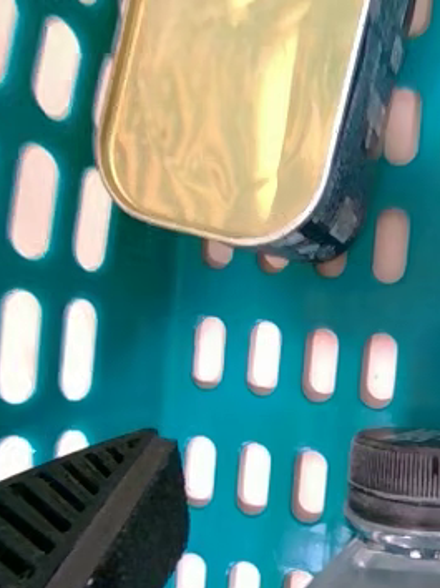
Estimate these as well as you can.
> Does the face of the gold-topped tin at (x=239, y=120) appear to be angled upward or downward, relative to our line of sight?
up
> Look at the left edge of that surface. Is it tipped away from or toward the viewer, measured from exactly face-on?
away
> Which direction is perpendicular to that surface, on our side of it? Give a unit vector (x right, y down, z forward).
(-0.38, -0.10, -0.92)
